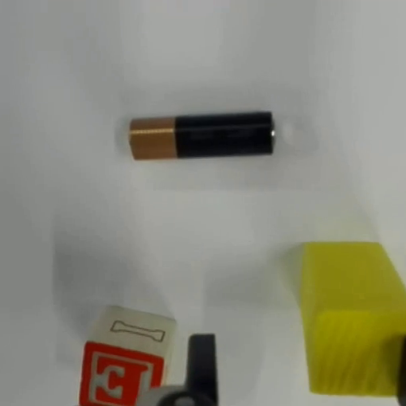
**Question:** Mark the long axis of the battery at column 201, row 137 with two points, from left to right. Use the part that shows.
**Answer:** column 128, row 139 and column 275, row 134

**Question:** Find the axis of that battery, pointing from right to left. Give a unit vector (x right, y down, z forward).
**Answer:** x=-0.99, y=0.02, z=0.10

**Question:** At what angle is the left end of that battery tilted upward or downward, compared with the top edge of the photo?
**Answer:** 2 deg downward

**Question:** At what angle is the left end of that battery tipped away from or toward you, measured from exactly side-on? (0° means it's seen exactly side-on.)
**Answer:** 6 deg away from me

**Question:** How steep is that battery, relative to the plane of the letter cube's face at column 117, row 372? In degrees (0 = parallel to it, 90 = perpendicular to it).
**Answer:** 0 deg

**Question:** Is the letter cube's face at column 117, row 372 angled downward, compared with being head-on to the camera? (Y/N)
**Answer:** Y

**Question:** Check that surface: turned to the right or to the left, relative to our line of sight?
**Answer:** to the left

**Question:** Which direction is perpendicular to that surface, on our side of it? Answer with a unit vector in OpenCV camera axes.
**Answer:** x=-0.10, y=0.23, z=-0.97

